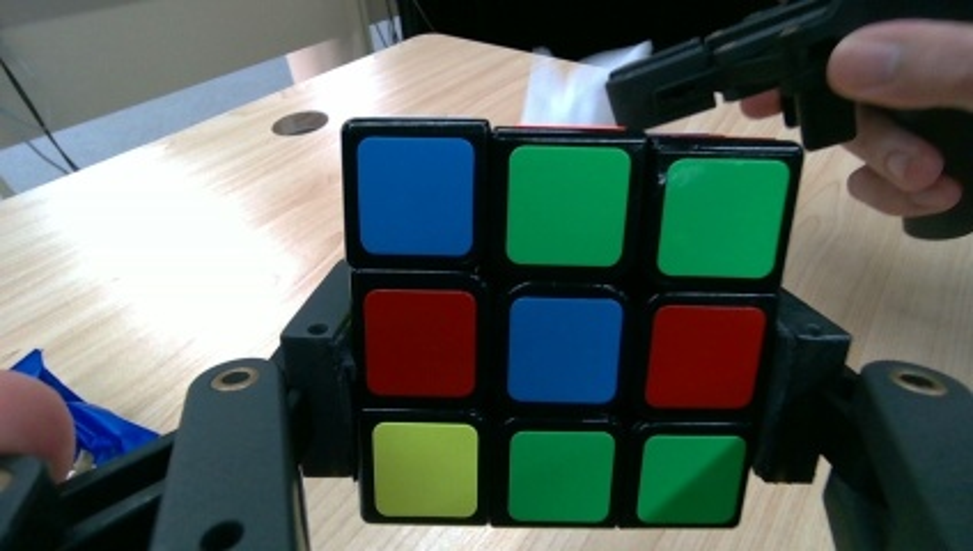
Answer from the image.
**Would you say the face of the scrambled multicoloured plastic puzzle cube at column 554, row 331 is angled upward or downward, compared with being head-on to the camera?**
Down

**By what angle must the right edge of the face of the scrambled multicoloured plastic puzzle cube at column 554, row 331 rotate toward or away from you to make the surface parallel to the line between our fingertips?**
Turn it away from me by 1 deg

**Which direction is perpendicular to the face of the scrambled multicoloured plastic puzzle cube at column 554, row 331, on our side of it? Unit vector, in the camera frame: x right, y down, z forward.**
[-0.02, 0.22, -0.98]

